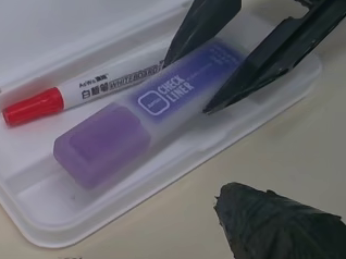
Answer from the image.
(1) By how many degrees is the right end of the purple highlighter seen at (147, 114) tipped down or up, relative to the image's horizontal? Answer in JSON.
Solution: {"direction": "up", "degrees": 38}
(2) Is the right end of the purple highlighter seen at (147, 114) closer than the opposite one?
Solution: no
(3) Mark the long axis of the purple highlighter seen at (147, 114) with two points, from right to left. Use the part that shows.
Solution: (235, 46) and (68, 175)
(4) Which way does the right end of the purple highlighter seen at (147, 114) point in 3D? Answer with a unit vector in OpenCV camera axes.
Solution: [0.66, -0.55, 0.51]
